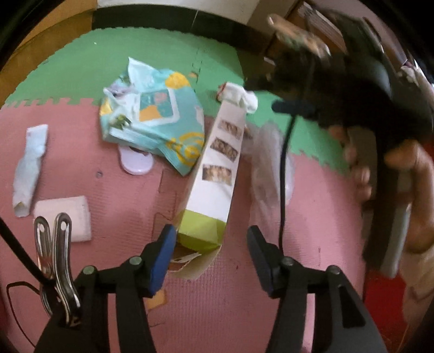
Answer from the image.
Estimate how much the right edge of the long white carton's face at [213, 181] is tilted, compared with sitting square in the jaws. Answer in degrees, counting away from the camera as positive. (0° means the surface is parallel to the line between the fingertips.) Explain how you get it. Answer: Normal (right, down, forward): (0.35, -0.45, -0.82)
Line between the fingertips: (1.00, 0.01, 0.05)
Result: 17
